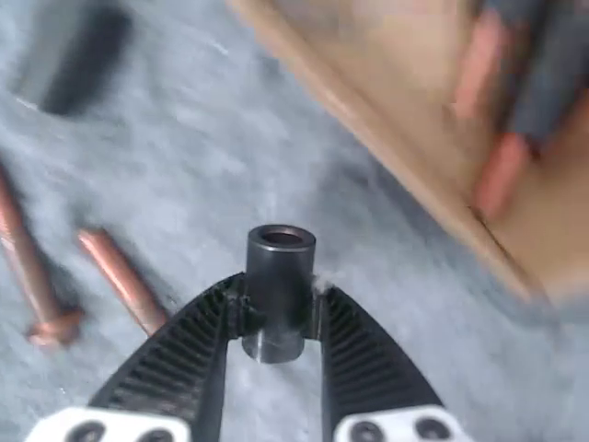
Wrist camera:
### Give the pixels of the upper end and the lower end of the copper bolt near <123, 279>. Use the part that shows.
<86, 227> and <159, 329>

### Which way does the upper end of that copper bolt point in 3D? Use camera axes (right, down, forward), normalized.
(-0.41, -0.84, -0.36)

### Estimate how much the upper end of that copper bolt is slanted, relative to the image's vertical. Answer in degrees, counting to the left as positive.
36

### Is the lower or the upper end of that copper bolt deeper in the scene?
Lower.

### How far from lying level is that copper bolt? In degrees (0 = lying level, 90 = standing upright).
2 degrees.

